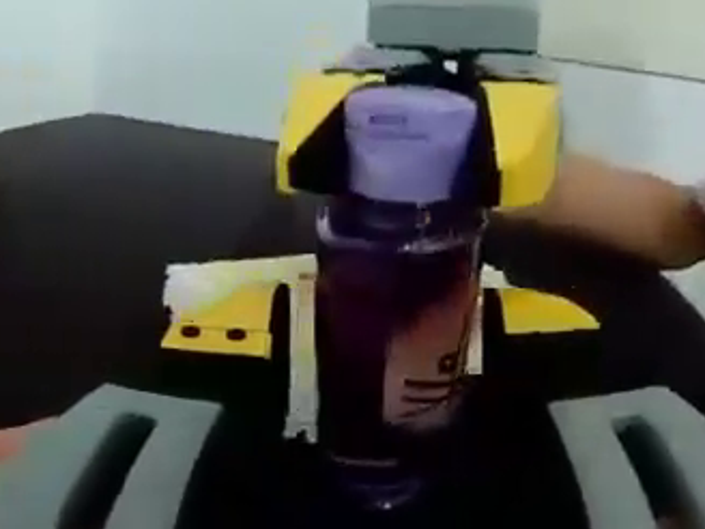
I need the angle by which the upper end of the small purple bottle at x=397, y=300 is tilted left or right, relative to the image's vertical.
6° right.

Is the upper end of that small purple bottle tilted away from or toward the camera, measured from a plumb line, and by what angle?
6° away.

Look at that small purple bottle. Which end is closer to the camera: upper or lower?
Upper.

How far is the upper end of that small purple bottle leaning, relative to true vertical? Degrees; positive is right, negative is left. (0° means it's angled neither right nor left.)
-3

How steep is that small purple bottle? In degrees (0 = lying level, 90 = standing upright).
84°.

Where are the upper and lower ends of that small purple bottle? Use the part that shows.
x=415, y=86 and x=373, y=508

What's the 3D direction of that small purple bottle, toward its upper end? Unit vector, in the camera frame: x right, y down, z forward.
(0.06, -0.92, -0.39)

